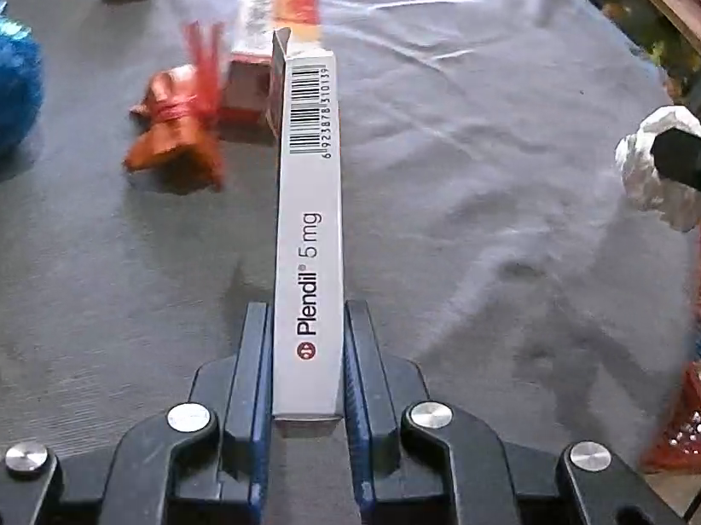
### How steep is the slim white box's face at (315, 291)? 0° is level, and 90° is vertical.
9°

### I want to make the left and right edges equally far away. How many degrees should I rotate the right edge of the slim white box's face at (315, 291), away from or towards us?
turn it 2° towards us

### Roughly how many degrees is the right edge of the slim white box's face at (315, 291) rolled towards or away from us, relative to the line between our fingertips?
1° towards

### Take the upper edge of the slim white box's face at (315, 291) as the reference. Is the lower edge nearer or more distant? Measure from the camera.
nearer

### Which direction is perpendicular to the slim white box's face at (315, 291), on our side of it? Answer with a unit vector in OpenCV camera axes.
(0.09, -0.44, -0.89)

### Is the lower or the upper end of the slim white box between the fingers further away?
upper

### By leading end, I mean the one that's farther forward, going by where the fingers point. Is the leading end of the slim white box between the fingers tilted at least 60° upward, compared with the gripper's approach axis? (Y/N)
N

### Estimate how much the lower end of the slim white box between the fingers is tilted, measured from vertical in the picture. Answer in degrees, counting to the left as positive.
1

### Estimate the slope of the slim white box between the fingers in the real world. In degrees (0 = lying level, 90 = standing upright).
4°

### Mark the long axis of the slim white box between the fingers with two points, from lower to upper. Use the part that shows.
(307, 420) and (314, 29)

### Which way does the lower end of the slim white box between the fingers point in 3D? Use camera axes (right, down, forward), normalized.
(0.02, 0.90, -0.43)

